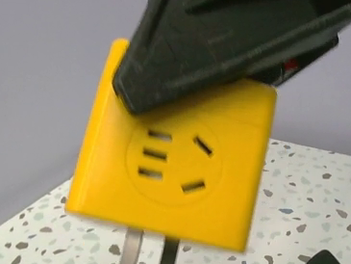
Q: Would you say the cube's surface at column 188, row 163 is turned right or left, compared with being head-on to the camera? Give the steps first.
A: Normal (right, down, forward): [0.13, -0.22, -0.97]
Result: Right
